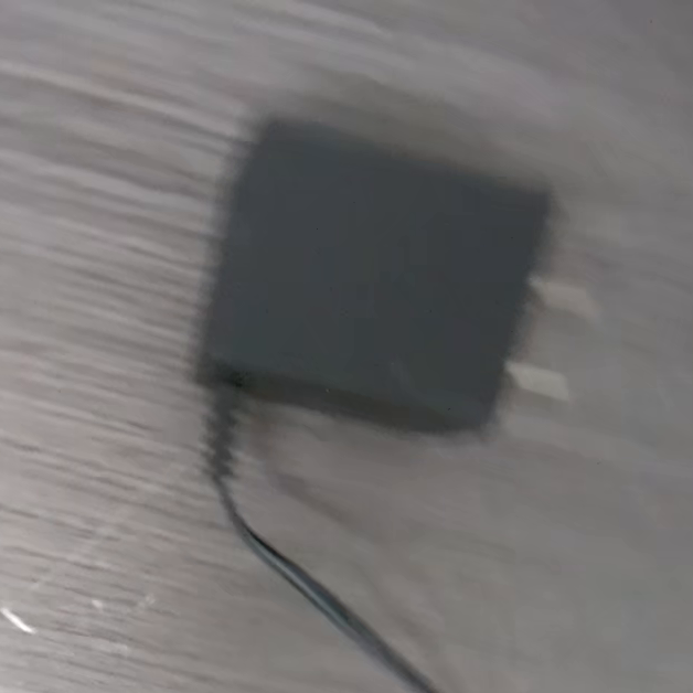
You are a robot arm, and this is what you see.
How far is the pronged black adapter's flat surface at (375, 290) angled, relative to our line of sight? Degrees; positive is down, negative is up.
-12

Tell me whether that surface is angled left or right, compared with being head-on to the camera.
Right.

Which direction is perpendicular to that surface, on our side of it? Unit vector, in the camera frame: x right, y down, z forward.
[0.29, -0.14, -0.95]

